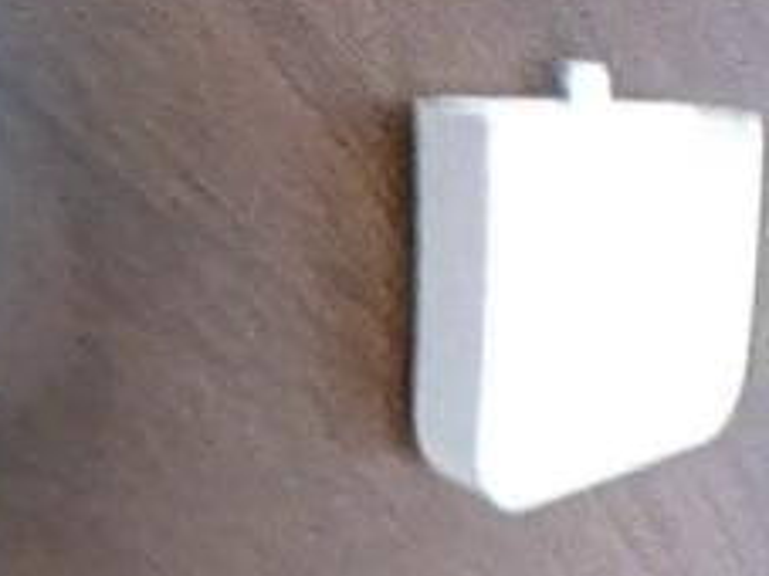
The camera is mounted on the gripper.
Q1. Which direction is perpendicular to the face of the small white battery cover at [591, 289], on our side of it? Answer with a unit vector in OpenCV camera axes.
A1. [0.74, 0.01, -0.67]

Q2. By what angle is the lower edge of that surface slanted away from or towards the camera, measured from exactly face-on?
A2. 3 degrees away from the camera.

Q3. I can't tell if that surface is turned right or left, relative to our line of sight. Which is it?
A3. Right.

